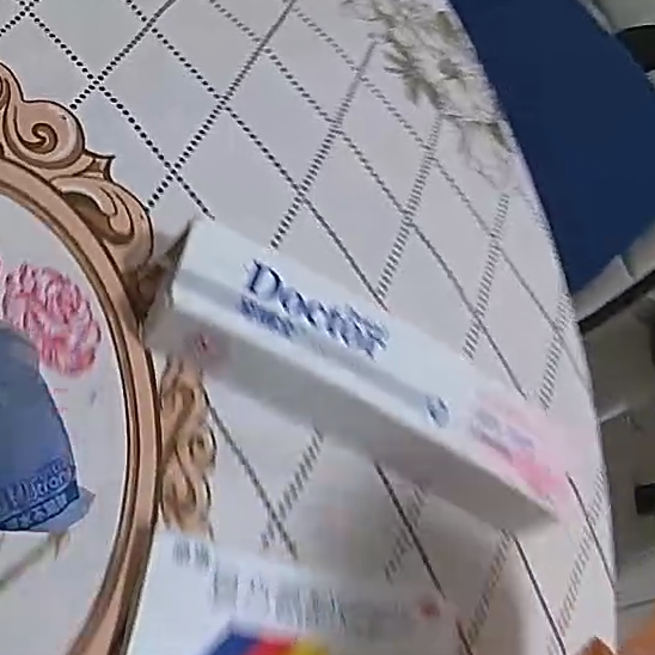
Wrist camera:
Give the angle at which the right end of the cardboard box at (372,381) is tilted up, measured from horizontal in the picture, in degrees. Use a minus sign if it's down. -31
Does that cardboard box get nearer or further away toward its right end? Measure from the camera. Further away.
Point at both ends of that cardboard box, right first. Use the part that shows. (565,507) and (165,269)
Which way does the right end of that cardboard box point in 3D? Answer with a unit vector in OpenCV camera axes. x=0.85, y=0.44, z=0.29
